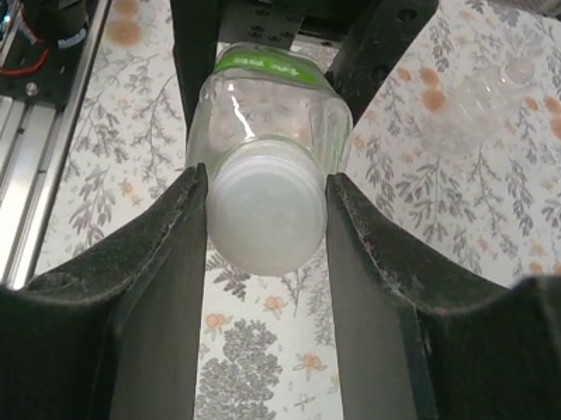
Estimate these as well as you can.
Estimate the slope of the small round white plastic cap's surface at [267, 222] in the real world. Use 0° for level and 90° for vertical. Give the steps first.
Normal (right, down, forward): (0.02, 0.39, -0.92)
Up: (0.30, -0.37, -0.88)
Result: 48 degrees

